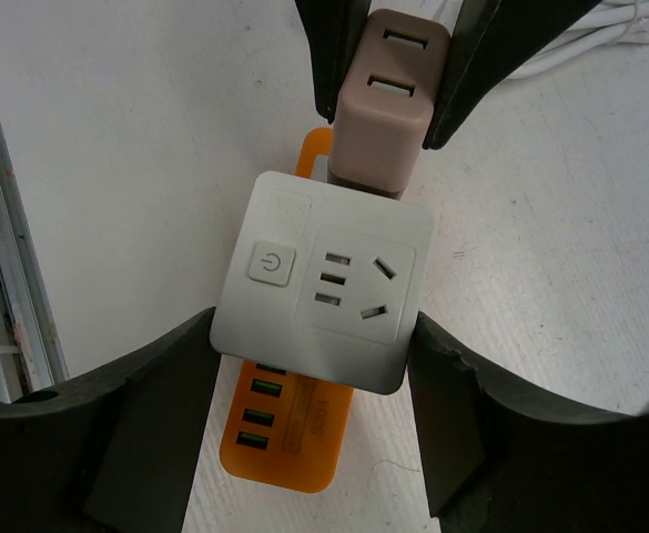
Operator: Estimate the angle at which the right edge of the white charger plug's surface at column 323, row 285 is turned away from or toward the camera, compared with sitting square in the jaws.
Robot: away by 2°
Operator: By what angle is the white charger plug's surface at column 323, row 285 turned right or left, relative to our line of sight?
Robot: right by 1°
